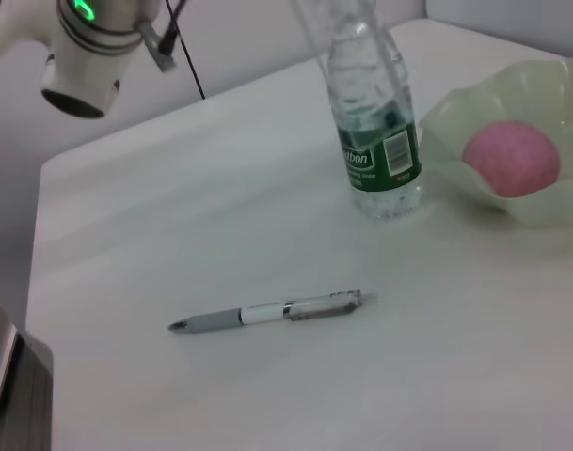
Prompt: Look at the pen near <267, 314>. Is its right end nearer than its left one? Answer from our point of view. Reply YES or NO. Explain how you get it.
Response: Ends: right <362, 301>; left <168, 327>
Axis, left to right (right, down, forward): x=0.96, y=-0.15, z=-0.24
Result: YES

